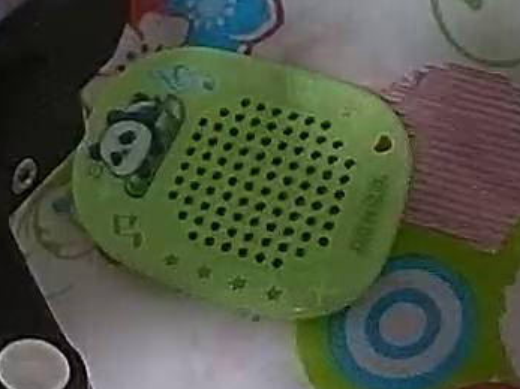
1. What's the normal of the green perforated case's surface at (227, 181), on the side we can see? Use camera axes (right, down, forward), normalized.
(-0.21, -0.24, -0.95)
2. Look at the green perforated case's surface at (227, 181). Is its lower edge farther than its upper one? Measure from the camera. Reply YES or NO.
NO
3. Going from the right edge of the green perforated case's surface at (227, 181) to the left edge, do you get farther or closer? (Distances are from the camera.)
Farther.
